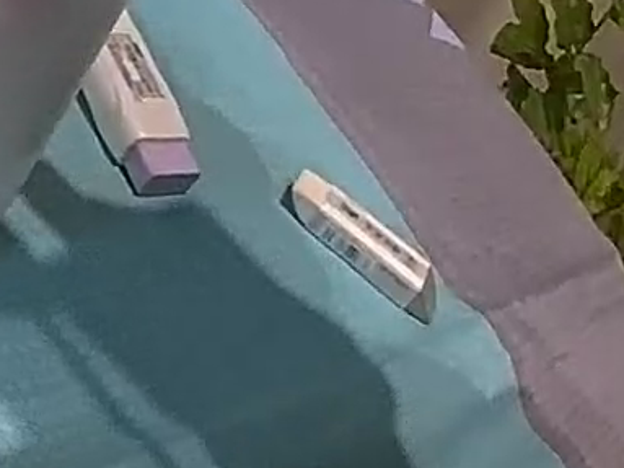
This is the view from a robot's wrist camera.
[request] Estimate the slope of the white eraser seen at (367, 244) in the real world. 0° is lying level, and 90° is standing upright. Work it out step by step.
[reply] Ends: left (292, 184); right (440, 305)
Axis, right to left (right, down, forward): [-0.80, -0.60, -0.08]
Up: [0.56, -0.63, -0.54]
Result: 2 degrees.
